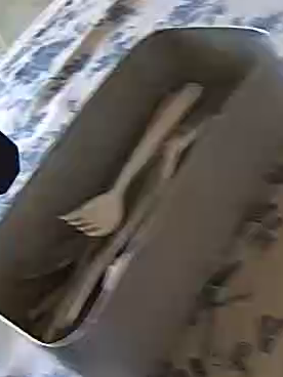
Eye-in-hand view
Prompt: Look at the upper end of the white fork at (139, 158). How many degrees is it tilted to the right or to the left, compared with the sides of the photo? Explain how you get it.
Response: Ends: upper (194, 80); lower (88, 239)
Result: to the right by 34°

